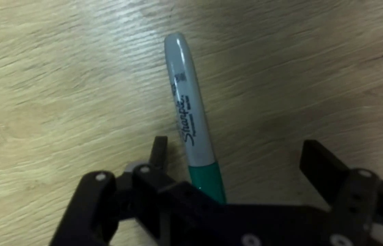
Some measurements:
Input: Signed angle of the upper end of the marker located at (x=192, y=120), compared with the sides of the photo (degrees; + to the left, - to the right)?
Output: 13
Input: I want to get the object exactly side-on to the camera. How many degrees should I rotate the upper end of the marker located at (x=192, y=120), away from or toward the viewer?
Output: Turn it away from the viewer by 6 degrees
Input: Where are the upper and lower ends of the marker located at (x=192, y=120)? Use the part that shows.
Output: (x=172, y=33) and (x=211, y=205)
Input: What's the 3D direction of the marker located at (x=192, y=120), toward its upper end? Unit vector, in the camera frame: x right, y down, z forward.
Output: [-0.22, -0.97, -0.10]
